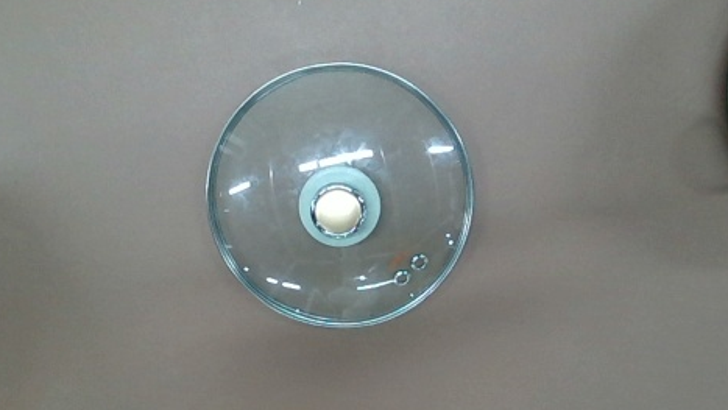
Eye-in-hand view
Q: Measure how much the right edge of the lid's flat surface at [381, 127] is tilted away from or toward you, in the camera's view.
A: away by 1 degree
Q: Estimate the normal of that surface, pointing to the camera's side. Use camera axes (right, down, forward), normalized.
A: (0.00, 0.15, -0.99)
